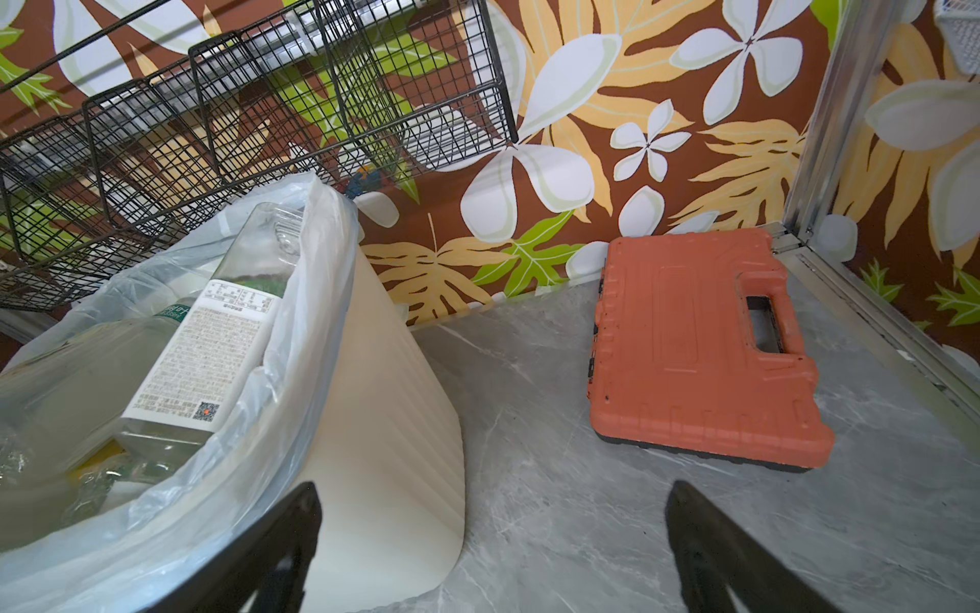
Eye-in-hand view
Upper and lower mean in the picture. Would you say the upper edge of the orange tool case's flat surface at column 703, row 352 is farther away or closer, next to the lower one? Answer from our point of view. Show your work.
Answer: Normal (right, down, forward): (-0.31, -0.66, -0.68)
Result: Farther away
